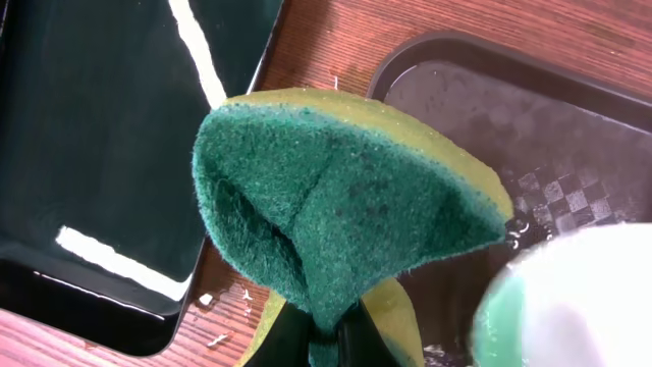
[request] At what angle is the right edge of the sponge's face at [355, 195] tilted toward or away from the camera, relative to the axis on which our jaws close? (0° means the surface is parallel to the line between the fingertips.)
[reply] toward by 6°
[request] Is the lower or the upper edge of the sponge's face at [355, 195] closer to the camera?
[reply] upper
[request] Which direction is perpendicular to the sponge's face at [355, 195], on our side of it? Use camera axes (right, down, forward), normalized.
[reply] [-0.10, 0.29, -0.95]
